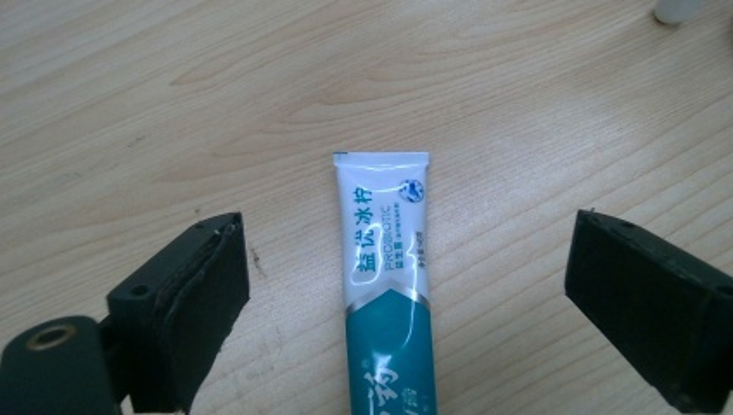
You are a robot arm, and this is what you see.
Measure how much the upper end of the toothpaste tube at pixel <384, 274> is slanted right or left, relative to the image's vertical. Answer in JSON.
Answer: {"direction": "left", "degrees": 5}
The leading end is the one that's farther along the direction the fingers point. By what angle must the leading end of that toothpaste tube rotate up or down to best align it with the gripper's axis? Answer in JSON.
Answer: {"turn": "down", "degrees": 49}
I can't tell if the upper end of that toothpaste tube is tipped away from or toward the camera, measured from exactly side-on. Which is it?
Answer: away
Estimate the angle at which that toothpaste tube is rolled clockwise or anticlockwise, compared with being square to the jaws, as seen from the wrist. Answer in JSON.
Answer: {"direction": "anticlockwise", "degrees": 5}
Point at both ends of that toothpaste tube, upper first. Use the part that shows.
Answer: <374, 150> and <395, 414>
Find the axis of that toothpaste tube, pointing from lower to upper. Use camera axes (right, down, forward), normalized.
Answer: x=-0.06, y=-0.92, z=0.39
